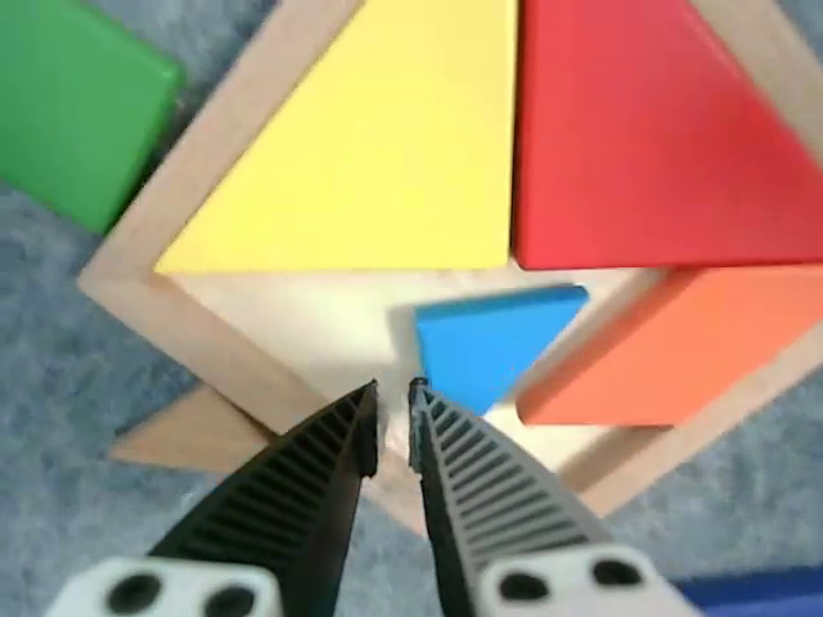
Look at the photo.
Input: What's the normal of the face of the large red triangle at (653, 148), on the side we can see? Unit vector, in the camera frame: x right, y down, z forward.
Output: (-0.04, 0.40, -0.91)
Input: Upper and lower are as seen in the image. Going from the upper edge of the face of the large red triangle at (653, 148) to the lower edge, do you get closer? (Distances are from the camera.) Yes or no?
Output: no
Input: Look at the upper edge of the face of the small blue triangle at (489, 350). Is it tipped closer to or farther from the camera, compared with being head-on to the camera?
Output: closer
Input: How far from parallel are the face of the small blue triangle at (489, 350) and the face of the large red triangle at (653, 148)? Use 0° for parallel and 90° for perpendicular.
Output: 2°
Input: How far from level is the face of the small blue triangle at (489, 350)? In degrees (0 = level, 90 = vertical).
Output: 2°
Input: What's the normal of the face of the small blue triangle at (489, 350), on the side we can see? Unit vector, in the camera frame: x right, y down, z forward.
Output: (-0.03, 0.44, -0.90)
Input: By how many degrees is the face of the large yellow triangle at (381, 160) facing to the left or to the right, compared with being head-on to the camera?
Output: left by 7°
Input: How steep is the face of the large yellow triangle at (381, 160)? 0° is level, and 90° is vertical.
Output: 1°
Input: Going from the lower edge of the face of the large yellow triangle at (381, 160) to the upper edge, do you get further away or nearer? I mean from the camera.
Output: nearer
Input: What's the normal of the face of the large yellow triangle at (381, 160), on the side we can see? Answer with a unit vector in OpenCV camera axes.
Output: (-0.07, 0.42, -0.90)
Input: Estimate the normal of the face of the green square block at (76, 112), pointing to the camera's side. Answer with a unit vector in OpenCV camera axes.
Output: (-0.04, 0.42, -0.90)
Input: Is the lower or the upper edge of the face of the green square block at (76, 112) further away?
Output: lower
